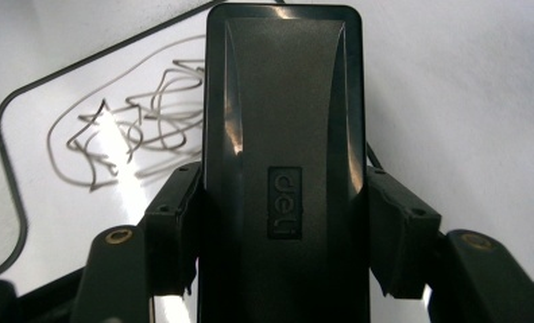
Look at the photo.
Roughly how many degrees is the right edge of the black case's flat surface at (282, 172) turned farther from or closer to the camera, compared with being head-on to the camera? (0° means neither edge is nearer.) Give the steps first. Normal (right, down, forward): (0.06, -0.05, -1.00)
Result: farther from the camera by 6°
